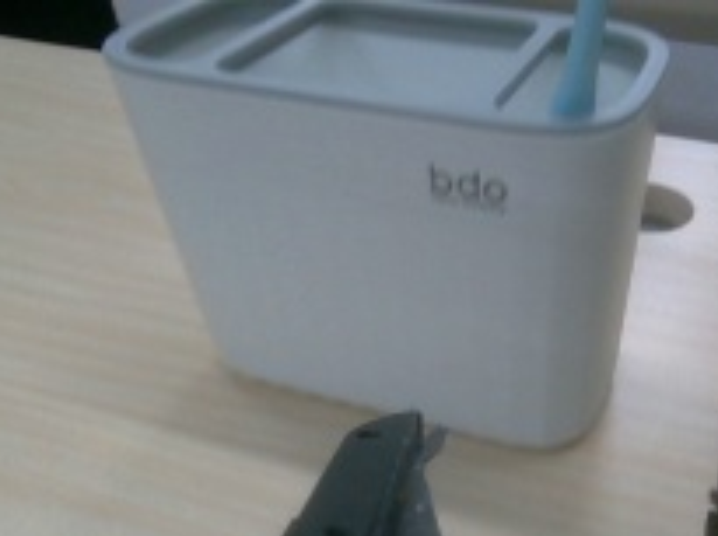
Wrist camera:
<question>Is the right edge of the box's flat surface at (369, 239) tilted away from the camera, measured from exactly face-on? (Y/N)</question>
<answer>N</answer>
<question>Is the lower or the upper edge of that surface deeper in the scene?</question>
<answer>lower</answer>
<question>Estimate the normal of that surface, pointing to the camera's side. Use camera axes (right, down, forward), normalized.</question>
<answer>[-0.44, 0.58, -0.68]</answer>
